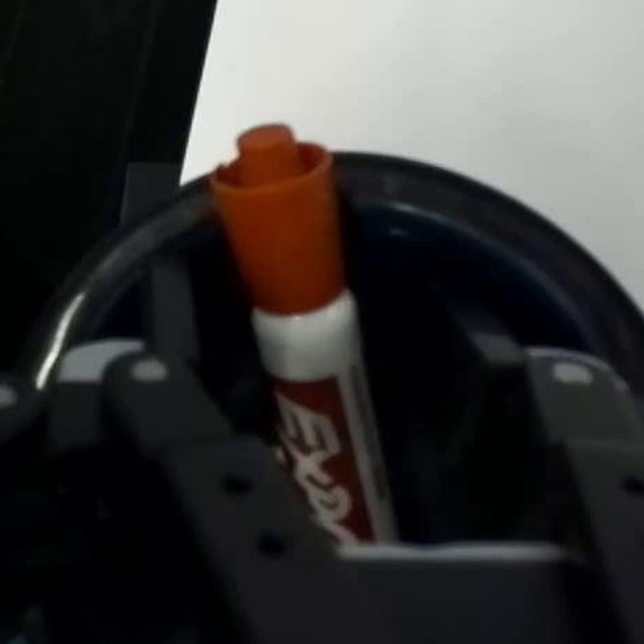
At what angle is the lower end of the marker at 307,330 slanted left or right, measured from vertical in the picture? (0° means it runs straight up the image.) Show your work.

Ends: lower 355,547; upper 262,126
Result: 12 degrees right

